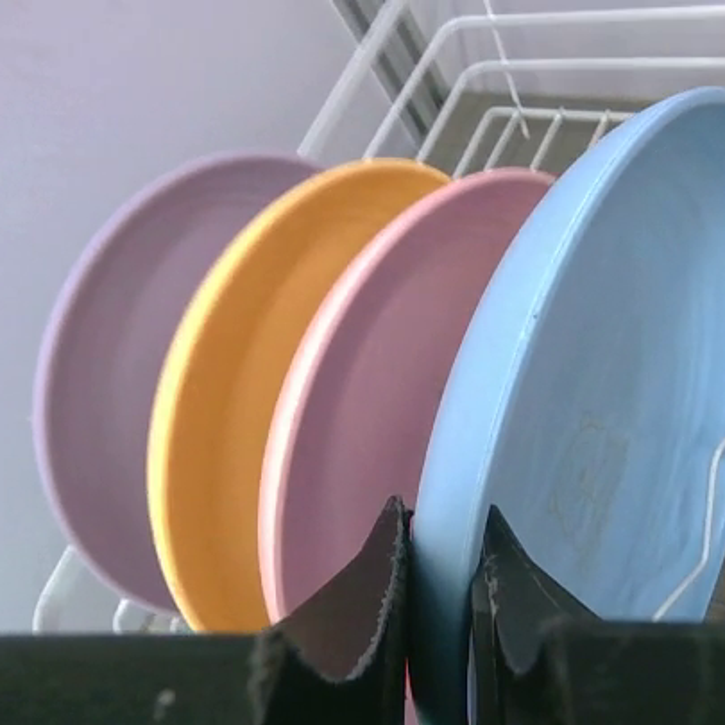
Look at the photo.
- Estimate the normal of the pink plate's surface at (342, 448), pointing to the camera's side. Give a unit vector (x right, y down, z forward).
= [0.77, 0.11, -0.63]
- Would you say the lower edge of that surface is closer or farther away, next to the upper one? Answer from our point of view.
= farther away
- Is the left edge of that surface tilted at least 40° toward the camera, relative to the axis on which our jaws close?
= yes
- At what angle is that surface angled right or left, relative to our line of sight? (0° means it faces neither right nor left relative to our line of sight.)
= right by 50°
